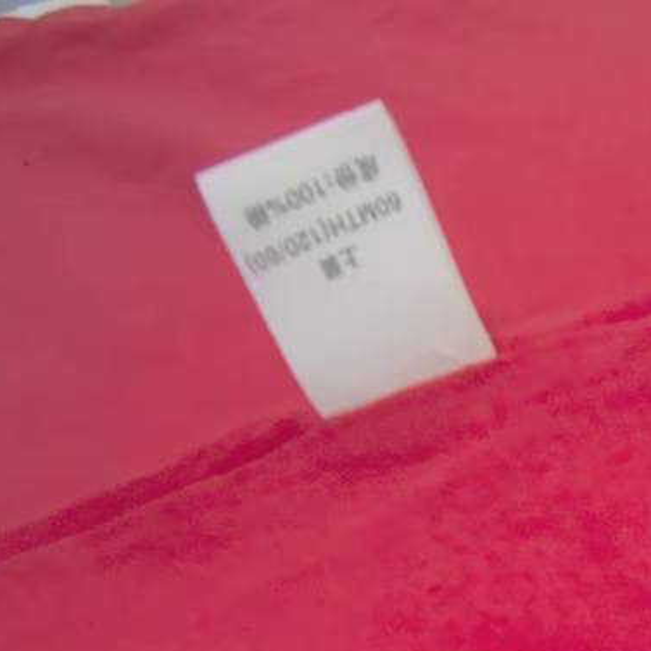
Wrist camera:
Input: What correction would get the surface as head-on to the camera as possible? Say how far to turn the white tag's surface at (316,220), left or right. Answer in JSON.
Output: {"turn": "right", "degrees": 12}
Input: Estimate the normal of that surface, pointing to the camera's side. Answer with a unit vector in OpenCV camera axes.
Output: x=-0.20, y=0.17, z=-0.97
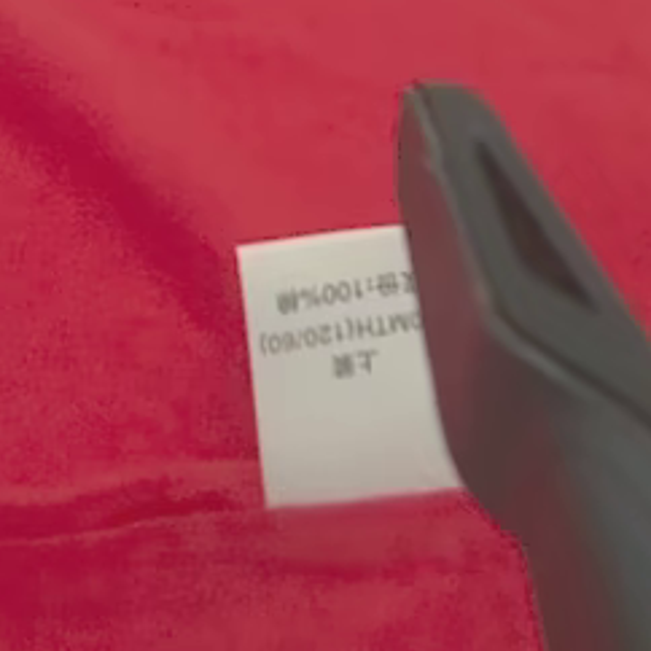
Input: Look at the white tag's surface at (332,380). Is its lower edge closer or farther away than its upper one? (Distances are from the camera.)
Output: farther away
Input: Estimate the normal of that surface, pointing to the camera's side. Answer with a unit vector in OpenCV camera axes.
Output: x=0.12, y=0.19, z=-0.97
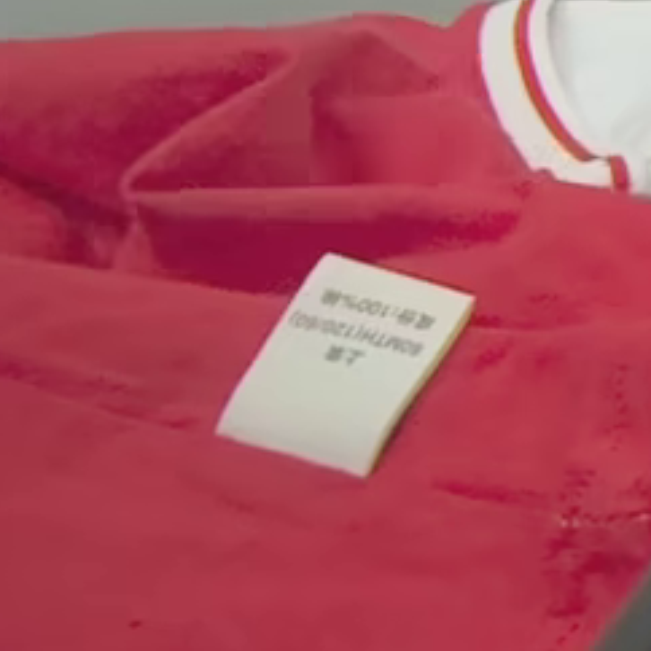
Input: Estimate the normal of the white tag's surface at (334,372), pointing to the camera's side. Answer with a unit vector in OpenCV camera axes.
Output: x=-0.54, y=-0.14, z=-0.83
